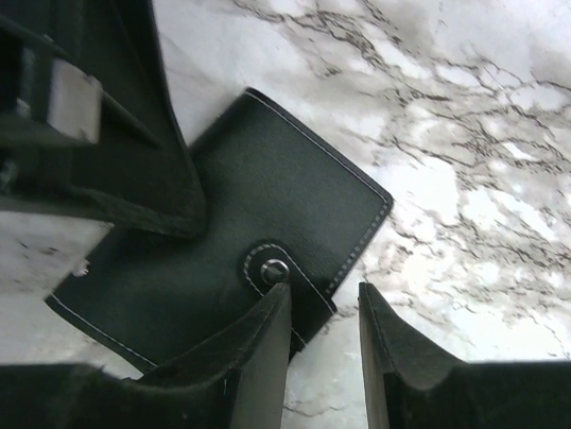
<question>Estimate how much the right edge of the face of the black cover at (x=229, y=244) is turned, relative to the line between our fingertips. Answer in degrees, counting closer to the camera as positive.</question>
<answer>-13</answer>
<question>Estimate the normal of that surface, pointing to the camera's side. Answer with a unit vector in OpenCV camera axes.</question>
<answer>[0.10, -0.12, -0.99]</answer>
